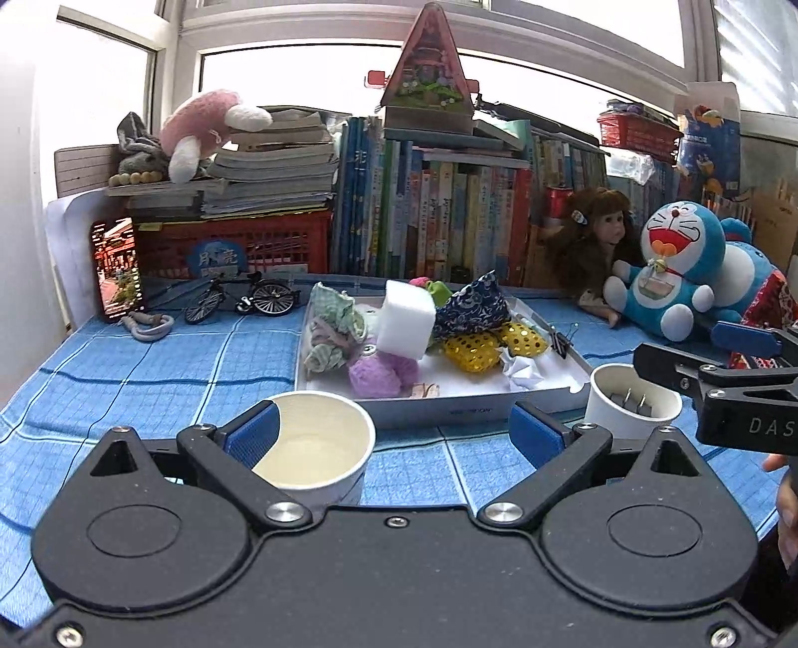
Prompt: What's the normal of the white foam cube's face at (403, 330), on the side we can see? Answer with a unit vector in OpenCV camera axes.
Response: [0.05, 0.38, -0.92]

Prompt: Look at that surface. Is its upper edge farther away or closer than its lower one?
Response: Closer.

